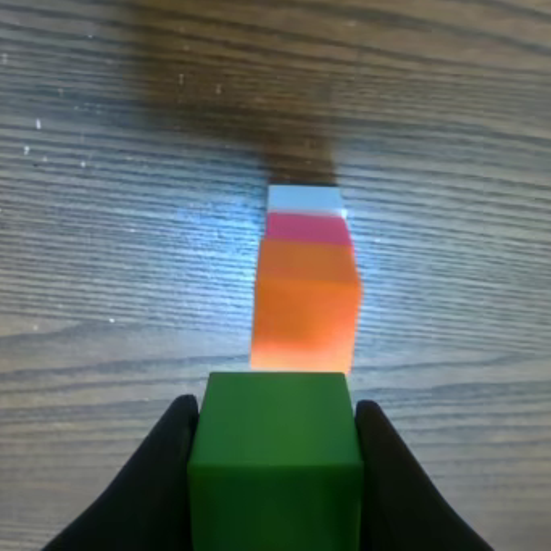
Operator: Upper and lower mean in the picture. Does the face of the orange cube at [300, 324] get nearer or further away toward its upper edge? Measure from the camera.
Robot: nearer
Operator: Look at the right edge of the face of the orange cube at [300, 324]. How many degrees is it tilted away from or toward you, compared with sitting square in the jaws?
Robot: 0 degrees
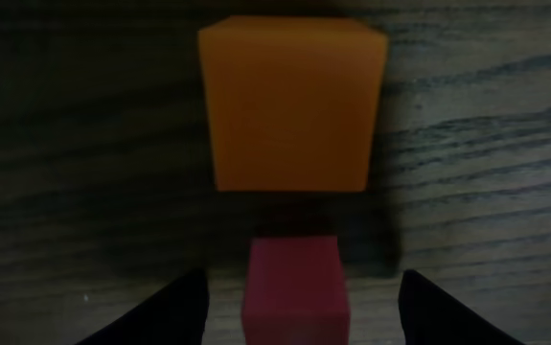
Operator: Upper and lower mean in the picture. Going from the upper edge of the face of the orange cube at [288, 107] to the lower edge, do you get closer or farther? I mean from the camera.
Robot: farther
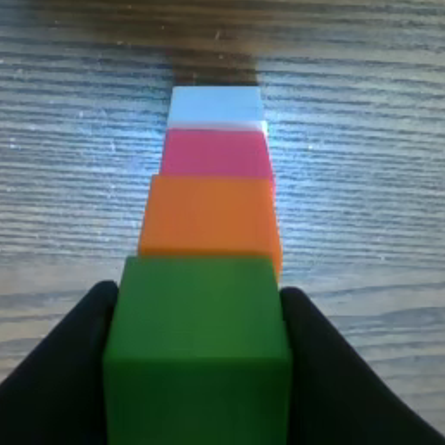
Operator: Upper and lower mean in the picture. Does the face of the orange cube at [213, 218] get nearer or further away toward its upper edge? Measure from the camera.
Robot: further away
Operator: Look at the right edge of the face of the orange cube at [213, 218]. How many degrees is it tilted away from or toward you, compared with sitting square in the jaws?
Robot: toward me by 1 degree
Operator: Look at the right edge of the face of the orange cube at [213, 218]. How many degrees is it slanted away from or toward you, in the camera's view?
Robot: away from me by 1 degree
